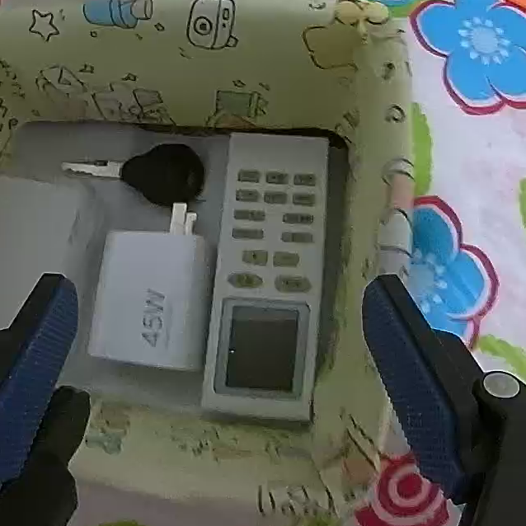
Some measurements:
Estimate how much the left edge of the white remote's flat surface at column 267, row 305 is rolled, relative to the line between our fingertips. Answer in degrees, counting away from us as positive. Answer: 7
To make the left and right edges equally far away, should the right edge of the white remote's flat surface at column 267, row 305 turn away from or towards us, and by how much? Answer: turn it away from us by 1°
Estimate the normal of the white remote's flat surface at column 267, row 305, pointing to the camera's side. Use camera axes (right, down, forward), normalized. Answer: [-0.03, -0.15, -0.99]
